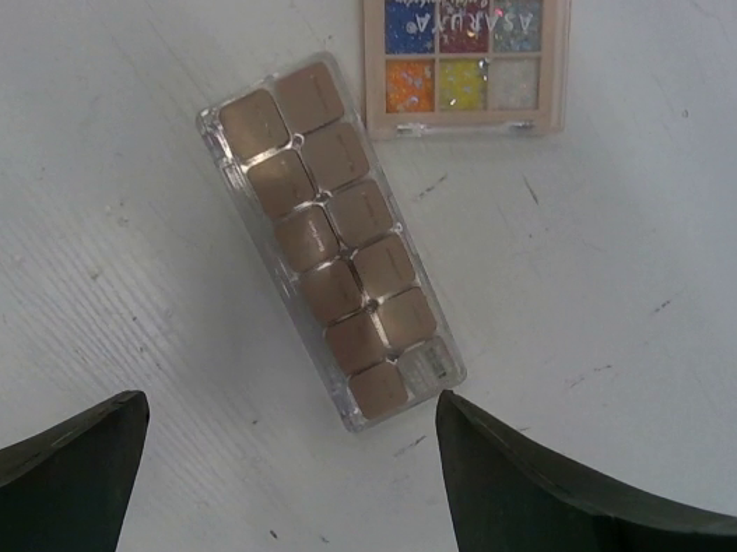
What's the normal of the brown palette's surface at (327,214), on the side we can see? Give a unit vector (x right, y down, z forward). [0.20, 0.11, -0.97]
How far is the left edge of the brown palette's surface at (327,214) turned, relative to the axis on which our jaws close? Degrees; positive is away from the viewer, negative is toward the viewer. -6
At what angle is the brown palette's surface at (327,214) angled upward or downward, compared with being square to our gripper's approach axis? Upward by 37°.
